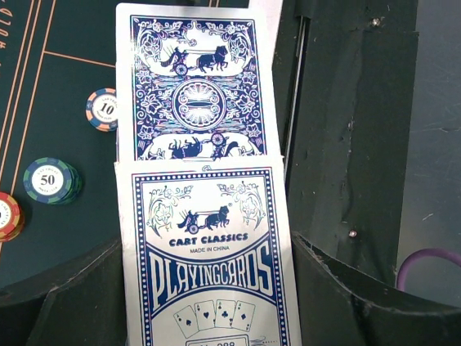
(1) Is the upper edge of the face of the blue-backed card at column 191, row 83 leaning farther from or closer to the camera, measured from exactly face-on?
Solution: Farther from the camera
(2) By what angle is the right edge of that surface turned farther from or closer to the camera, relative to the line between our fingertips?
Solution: 7° farther from the camera
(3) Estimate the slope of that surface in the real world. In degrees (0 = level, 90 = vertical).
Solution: 7°
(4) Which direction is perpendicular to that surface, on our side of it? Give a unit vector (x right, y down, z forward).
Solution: (0.13, -0.26, -0.96)
